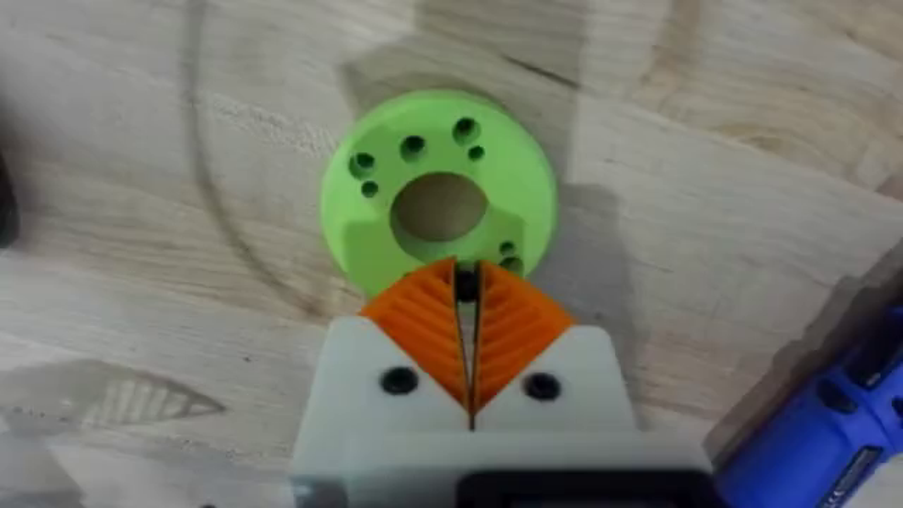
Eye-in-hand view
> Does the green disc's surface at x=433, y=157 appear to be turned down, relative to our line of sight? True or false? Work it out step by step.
Normal (right, down, forward): (0.05, 0.48, -0.88)
Result: True
